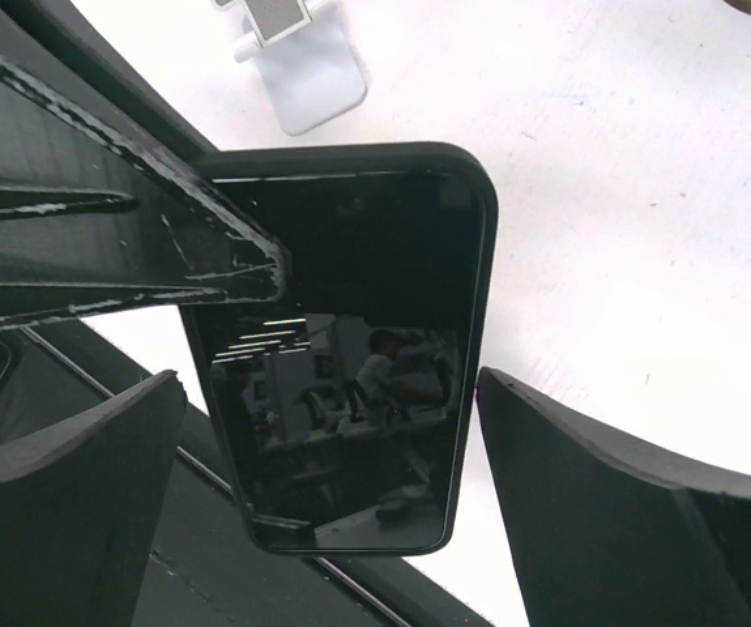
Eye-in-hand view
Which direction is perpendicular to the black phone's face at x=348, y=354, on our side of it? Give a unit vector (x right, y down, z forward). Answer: x=0.00, y=0.54, z=-0.84
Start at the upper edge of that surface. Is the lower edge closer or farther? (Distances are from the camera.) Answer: Farther.
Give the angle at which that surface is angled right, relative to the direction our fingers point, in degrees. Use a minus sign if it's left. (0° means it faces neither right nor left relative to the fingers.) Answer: -4
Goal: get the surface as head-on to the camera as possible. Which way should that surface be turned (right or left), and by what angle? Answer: Turn it right by 3 degrees.
